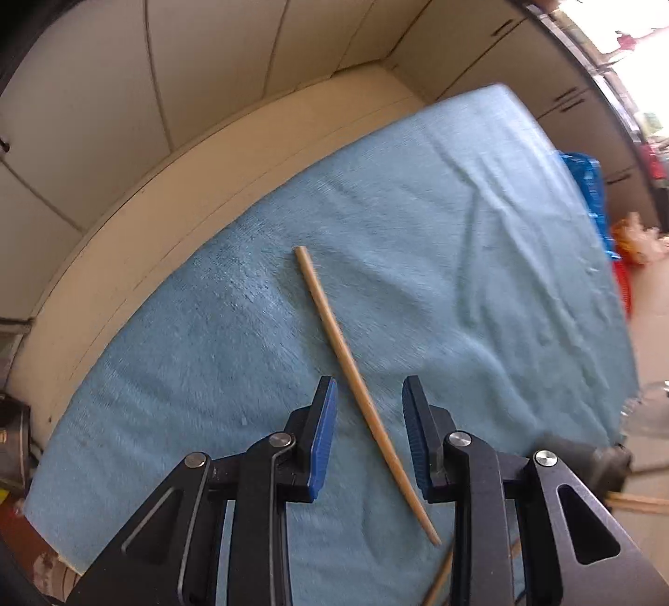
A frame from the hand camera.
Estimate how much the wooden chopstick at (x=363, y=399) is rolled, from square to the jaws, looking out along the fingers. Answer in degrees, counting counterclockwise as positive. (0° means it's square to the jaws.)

23

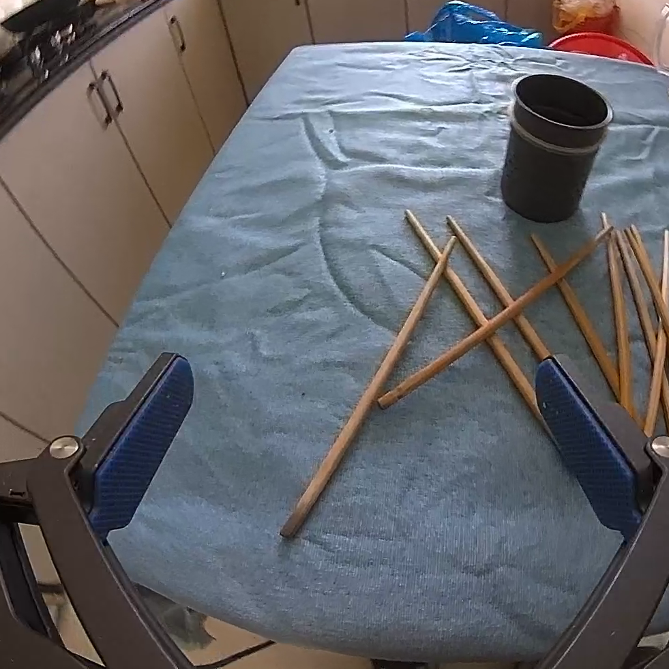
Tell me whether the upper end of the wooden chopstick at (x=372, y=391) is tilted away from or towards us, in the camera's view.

Away.

